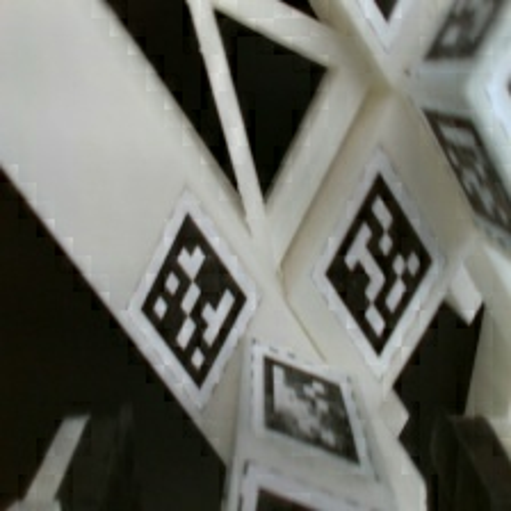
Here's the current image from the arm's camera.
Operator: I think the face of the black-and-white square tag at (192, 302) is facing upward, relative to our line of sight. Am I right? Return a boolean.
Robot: False
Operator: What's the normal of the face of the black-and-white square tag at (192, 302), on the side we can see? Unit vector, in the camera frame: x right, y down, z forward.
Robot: (0.01, 0.26, -0.96)
